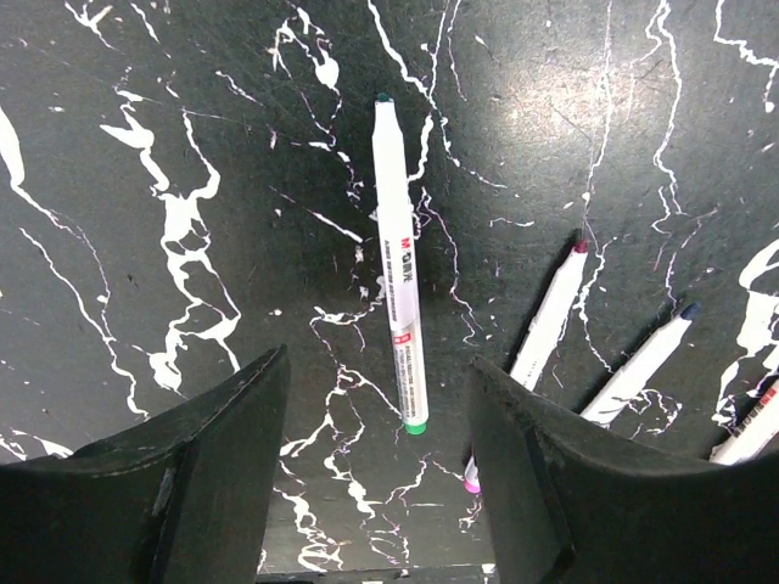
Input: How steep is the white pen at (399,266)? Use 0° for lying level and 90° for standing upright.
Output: 4°
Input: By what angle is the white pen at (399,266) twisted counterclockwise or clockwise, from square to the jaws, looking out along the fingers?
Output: counterclockwise by 6°
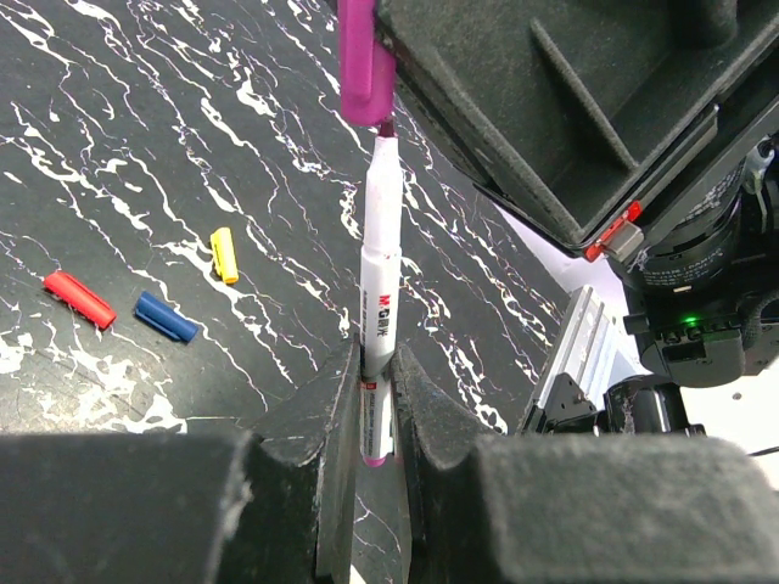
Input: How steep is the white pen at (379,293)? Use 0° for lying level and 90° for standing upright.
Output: 51°
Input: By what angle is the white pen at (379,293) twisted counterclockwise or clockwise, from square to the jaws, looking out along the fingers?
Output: clockwise by 2°
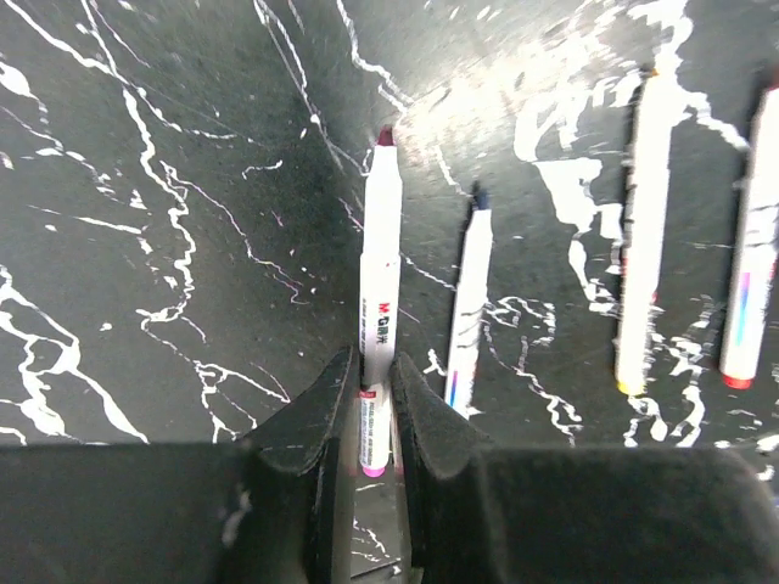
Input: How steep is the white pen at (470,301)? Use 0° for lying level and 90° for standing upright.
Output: 3°
